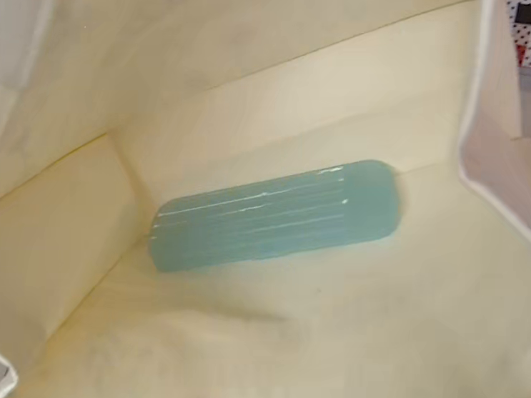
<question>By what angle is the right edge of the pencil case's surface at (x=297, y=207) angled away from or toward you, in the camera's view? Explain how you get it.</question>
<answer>Normal (right, down, forward): [-0.23, -0.51, -0.83]
Result: Toward by 12°.</answer>
